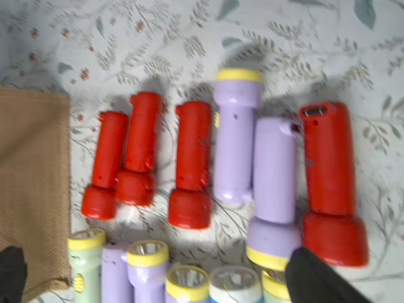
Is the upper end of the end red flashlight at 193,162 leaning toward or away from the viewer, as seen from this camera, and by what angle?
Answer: 1 degree away.
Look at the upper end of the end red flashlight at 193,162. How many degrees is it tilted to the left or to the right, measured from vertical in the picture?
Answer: 4 degrees right.
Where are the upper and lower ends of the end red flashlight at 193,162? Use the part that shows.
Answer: 196,101 and 188,228
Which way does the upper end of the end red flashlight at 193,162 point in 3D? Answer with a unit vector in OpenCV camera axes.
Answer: [0.07, -1.00, 0.06]
